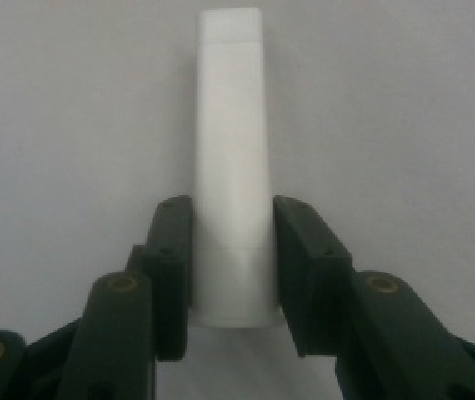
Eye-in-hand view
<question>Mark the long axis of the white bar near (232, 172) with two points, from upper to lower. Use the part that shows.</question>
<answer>(228, 8) and (234, 327)</answer>
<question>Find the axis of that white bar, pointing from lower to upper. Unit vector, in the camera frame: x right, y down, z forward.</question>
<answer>(-0.02, -0.97, 0.23)</answer>
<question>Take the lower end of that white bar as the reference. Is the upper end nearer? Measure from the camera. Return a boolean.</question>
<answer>false</answer>
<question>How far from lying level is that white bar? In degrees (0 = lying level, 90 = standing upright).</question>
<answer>4°</answer>
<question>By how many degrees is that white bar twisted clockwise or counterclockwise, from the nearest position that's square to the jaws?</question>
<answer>0°</answer>
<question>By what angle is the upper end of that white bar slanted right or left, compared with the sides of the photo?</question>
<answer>left by 1°</answer>
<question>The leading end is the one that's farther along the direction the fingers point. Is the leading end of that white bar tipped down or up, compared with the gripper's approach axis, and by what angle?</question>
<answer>up by 58°</answer>
